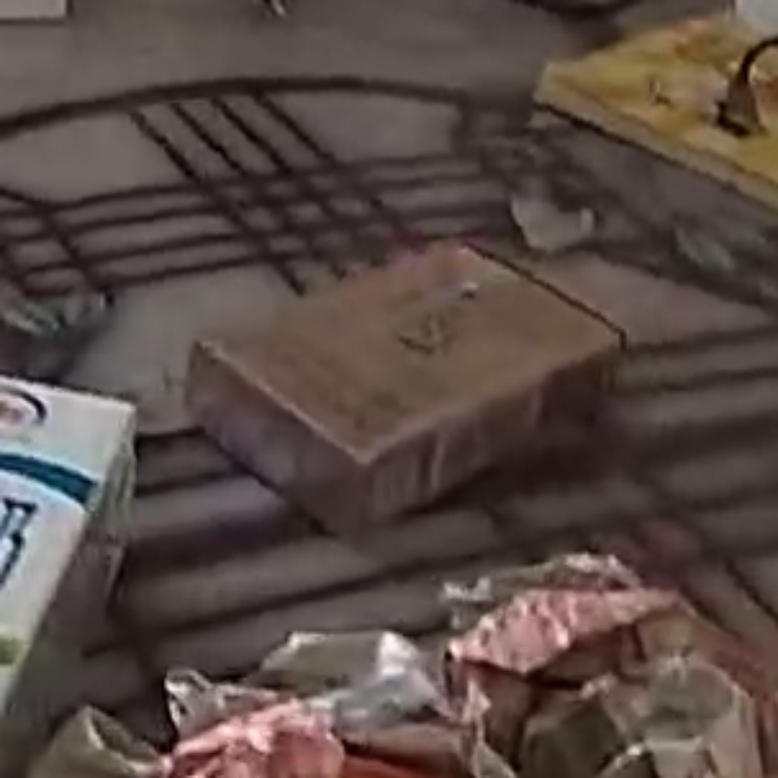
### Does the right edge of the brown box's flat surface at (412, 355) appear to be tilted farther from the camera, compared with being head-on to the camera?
yes

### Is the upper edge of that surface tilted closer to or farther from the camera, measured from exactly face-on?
farther

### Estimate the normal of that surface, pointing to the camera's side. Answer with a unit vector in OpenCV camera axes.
[0.14, -0.82, -0.56]

